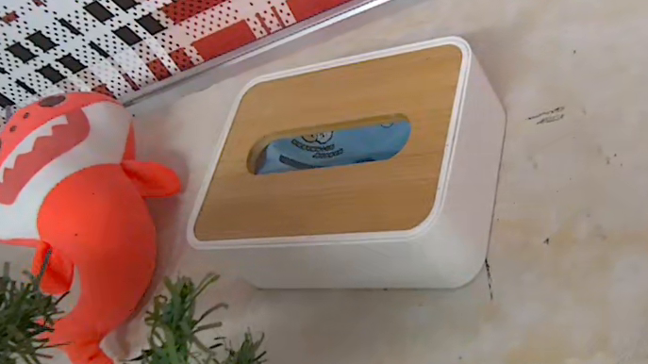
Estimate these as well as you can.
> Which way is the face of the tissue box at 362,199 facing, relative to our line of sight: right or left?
left
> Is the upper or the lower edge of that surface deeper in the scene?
upper
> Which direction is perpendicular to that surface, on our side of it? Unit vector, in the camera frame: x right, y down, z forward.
[-0.55, -0.51, -0.67]
